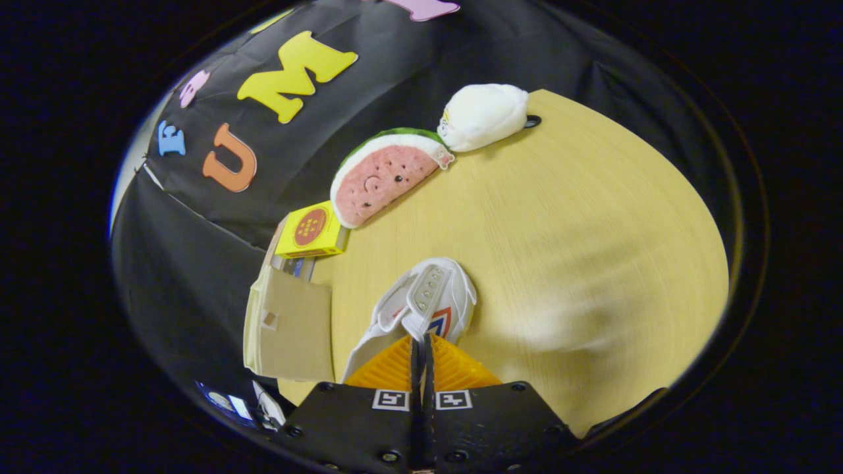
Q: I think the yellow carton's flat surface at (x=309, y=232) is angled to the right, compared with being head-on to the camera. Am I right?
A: No
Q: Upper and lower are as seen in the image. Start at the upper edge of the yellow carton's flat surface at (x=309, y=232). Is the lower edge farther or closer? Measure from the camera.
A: Closer
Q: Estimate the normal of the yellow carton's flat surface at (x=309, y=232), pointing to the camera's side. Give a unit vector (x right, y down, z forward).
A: (-0.32, -0.47, -0.82)
